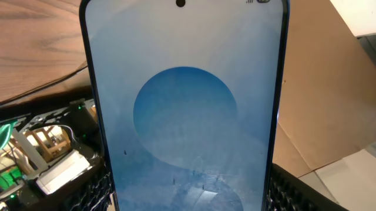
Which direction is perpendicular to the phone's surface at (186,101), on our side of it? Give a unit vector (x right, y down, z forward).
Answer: x=-0.03, y=0.27, z=-0.96
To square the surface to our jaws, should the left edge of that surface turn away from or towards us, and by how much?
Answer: turn it 1 deg towards us
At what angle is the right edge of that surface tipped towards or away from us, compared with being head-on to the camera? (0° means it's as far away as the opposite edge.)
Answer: 2 deg towards us
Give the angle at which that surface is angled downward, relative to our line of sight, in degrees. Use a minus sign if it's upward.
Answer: 15
